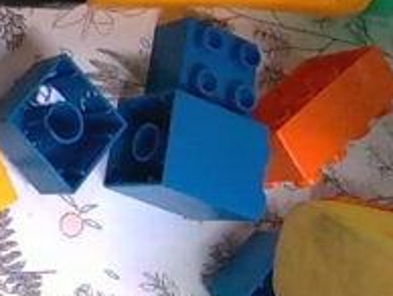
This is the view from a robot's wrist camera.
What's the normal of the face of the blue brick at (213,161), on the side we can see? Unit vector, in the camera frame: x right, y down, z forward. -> [0.65, -0.07, -0.76]
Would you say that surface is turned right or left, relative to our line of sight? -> right
